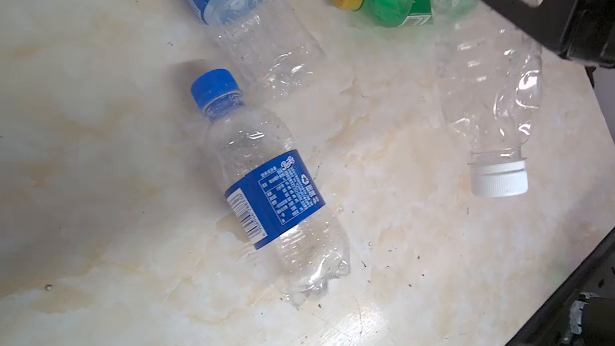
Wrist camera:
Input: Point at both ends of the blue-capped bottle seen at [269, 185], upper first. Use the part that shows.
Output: [203, 74] and [330, 288]
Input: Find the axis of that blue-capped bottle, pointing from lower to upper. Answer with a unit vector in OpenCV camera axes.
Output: (-0.54, -0.82, 0.21)
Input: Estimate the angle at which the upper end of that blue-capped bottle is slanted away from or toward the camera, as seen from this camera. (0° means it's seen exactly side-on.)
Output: Away by 16°.
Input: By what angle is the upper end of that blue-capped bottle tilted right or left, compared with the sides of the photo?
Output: Left by 31°.
